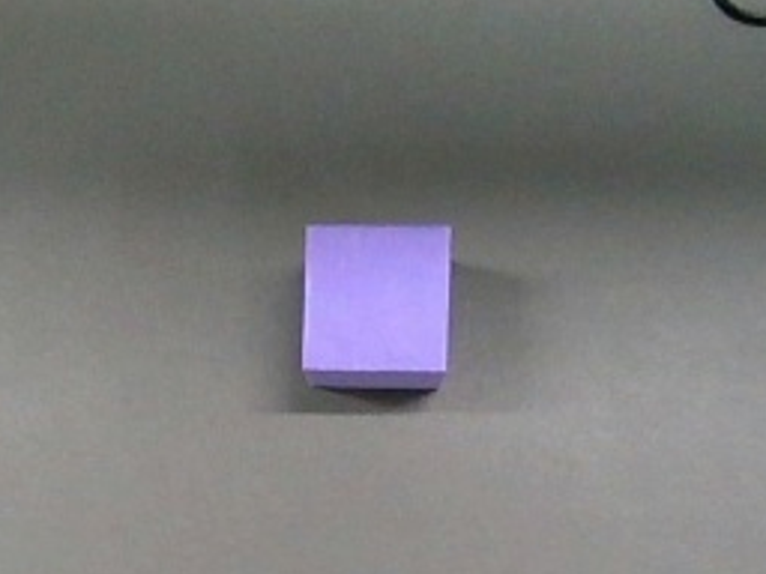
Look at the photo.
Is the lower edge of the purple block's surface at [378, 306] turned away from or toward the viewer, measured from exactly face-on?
toward
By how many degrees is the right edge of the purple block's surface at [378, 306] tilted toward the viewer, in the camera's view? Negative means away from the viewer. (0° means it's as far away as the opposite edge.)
4
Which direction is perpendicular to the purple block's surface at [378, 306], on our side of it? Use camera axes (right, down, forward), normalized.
[-0.06, -0.20, -0.98]
